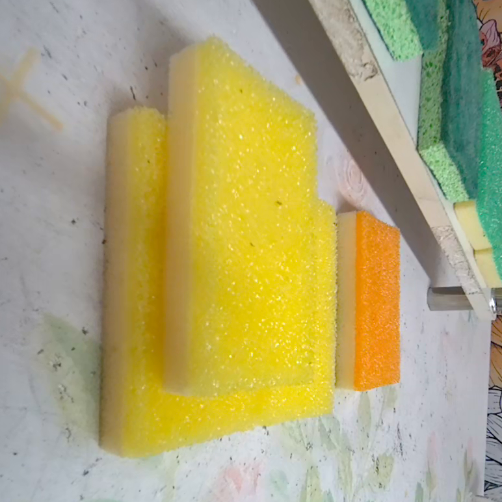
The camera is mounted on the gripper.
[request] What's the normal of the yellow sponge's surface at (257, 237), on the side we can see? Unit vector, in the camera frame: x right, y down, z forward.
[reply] [0.74, -0.11, -0.66]
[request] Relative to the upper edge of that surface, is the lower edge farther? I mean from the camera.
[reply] no
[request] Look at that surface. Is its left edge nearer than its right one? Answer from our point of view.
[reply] yes
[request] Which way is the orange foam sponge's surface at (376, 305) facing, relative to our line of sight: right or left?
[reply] right
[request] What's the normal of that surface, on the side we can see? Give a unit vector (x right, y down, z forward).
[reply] [0.76, -0.08, -0.64]
